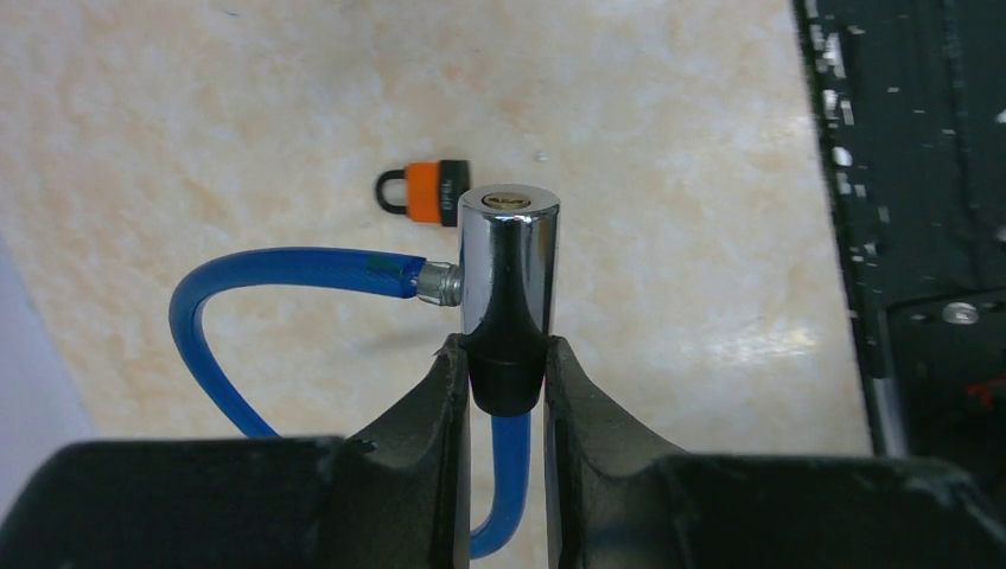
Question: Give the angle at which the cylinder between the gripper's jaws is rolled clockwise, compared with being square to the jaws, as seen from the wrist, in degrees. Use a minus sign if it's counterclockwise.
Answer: 2

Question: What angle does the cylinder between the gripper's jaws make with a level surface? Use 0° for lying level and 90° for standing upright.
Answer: 8°

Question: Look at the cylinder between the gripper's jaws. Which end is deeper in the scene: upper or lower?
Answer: the lower end

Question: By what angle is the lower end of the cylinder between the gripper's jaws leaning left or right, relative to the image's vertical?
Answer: 2° left

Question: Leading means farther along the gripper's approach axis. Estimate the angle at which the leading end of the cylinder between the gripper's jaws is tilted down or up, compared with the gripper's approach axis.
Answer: 64° up

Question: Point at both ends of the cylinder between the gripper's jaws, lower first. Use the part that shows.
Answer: (506, 415) and (513, 184)

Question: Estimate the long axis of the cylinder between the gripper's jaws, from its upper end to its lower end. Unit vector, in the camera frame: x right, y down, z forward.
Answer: [-0.02, 0.92, 0.40]

